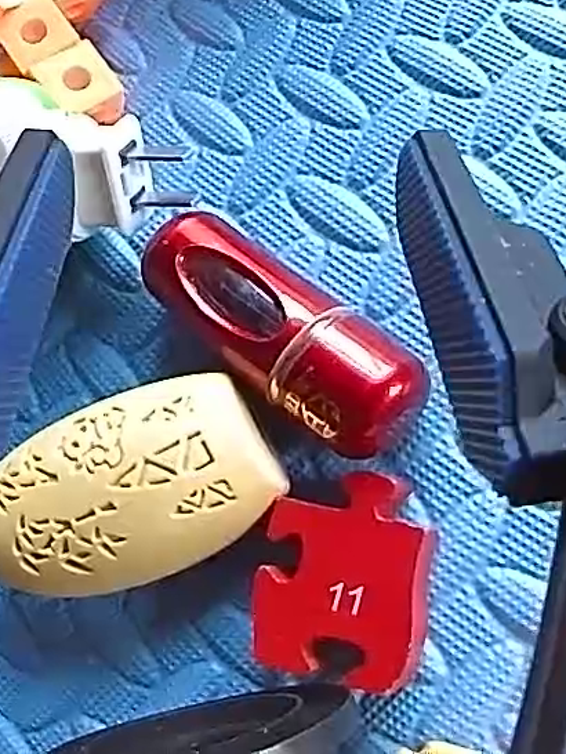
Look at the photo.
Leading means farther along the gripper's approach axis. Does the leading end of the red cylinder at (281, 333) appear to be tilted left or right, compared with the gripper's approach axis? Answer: Left.
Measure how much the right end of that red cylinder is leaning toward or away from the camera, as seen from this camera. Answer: Toward by 26 degrees.
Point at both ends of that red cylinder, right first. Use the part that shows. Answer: (405, 433) and (161, 228)
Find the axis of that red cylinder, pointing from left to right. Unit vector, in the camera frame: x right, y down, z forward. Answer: x=0.68, y=0.62, z=-0.39
